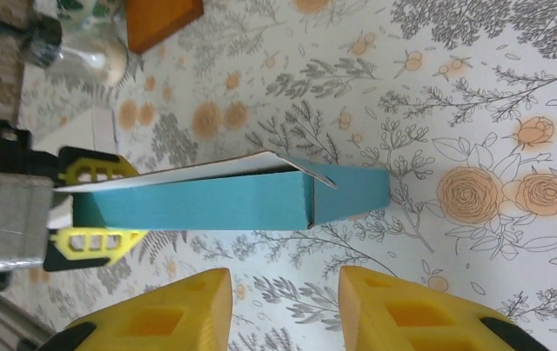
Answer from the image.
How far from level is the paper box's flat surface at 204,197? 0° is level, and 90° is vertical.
7 degrees

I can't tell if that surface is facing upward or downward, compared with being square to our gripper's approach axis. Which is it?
up

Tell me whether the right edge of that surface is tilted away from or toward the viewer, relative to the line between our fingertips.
toward

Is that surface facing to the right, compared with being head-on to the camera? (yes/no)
no

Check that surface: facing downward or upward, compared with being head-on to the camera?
down

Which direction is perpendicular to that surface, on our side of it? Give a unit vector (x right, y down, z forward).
(-0.52, 0.07, -0.85)

